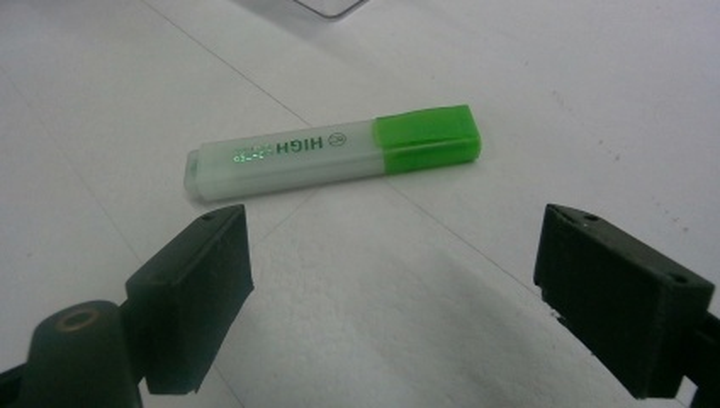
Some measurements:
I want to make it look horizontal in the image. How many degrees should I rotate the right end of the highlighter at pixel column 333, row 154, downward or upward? Turn it downward by 9 degrees.
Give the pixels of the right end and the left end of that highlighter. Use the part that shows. column 479, row 130 and column 183, row 179
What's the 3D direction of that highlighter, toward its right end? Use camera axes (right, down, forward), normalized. x=0.99, y=-0.16, z=0.01
